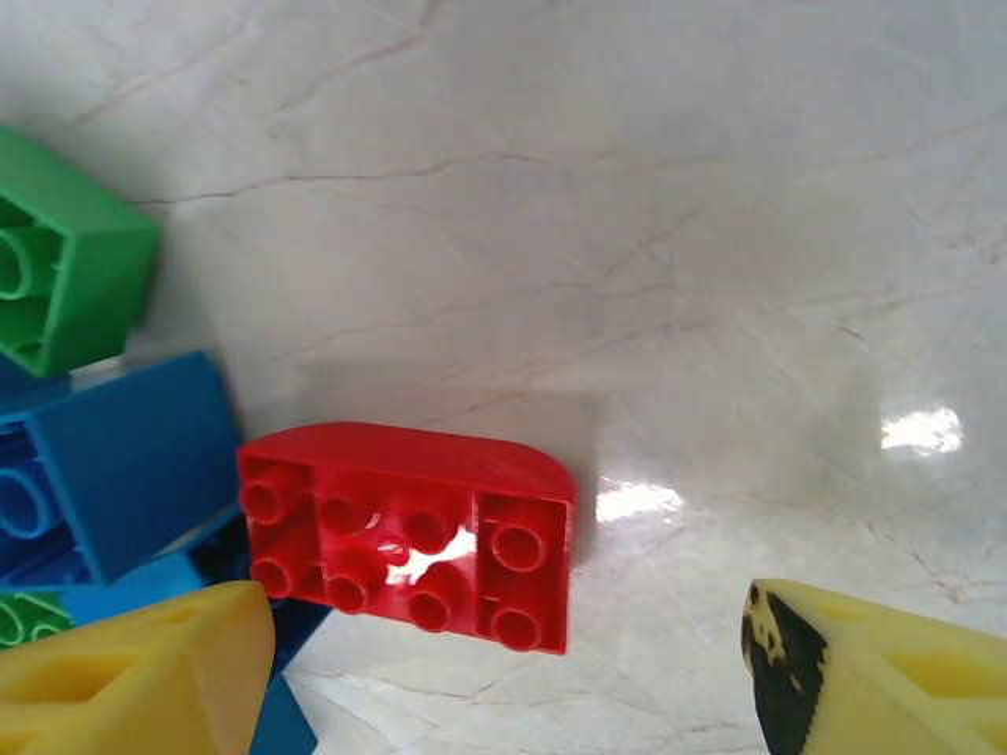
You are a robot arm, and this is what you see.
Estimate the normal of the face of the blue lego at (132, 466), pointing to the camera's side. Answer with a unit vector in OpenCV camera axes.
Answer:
x=0.93, y=-0.18, z=-0.32
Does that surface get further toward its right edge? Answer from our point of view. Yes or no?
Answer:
Yes.
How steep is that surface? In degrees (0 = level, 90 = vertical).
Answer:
89 deg.
